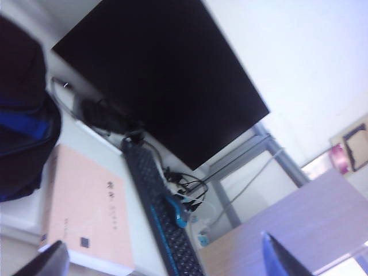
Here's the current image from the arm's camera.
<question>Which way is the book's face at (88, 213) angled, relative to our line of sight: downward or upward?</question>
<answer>upward</answer>
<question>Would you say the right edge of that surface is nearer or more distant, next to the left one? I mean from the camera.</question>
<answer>more distant</answer>
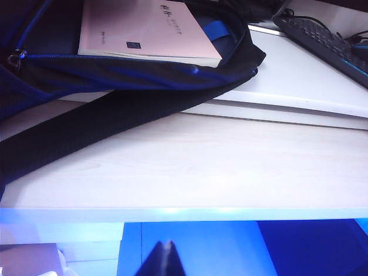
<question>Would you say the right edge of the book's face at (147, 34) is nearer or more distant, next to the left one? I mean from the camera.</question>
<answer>more distant</answer>
